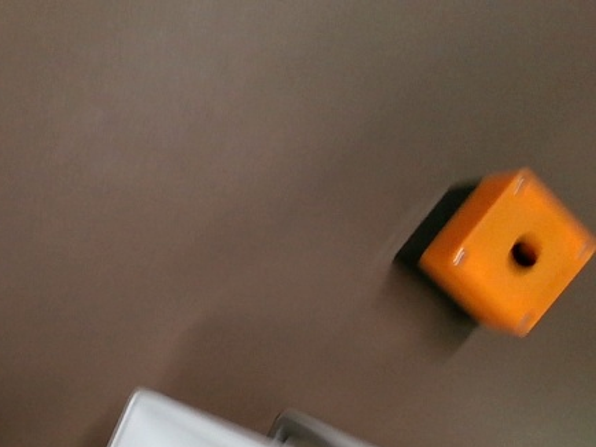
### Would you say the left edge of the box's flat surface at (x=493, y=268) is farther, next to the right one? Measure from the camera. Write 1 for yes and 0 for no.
0

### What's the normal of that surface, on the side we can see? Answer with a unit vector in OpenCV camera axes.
[0.36, -0.05, -0.93]

